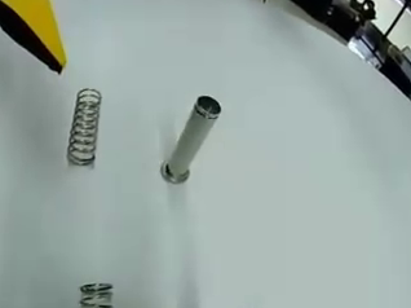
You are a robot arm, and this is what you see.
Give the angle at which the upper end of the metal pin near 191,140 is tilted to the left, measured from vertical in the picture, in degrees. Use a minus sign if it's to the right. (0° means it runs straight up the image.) -26
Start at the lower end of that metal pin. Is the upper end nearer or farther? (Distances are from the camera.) Nearer
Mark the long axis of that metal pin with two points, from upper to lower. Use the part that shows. 211,97 and 170,182
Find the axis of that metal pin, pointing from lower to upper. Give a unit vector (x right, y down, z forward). [0.36, -0.56, -0.74]
